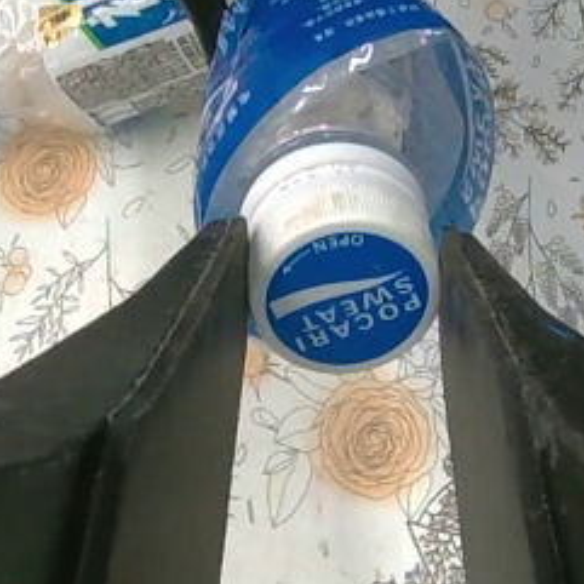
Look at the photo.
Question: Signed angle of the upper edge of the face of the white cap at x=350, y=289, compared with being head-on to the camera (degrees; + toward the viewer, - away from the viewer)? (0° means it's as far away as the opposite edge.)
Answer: 35

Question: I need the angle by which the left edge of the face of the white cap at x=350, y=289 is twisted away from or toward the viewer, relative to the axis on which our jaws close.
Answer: toward by 5 degrees

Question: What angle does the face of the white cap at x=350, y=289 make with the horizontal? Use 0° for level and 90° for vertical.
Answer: 52 degrees

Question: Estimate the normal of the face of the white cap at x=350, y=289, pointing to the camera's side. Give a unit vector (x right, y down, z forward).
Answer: [0.03, 0.58, -0.81]

